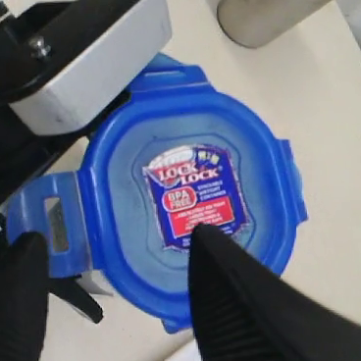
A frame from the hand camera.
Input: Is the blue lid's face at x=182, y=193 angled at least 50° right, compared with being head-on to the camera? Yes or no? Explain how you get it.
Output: Normal (right, down, forward): x=0.46, y=-0.20, z=-0.87
Result: no
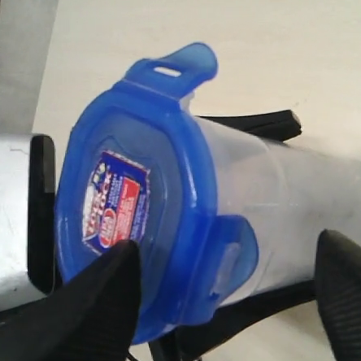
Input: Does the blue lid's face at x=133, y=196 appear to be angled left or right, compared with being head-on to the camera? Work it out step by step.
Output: Normal (right, down, forward): x=-0.76, y=-0.02, z=-0.65
Result: left
